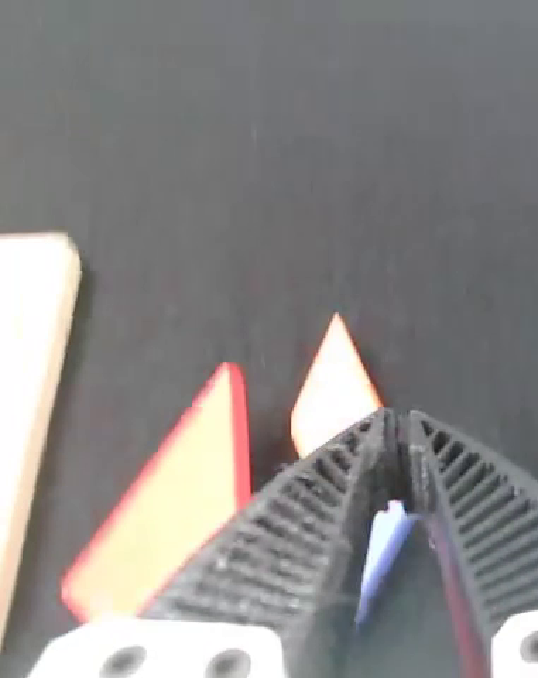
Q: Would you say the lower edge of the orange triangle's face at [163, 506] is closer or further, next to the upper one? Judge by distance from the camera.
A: closer
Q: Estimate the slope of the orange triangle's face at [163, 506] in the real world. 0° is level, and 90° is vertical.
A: 5°
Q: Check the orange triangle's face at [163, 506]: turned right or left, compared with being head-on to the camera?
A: left
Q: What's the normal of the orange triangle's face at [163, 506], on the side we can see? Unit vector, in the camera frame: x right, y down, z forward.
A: [-0.25, -0.43, -0.87]
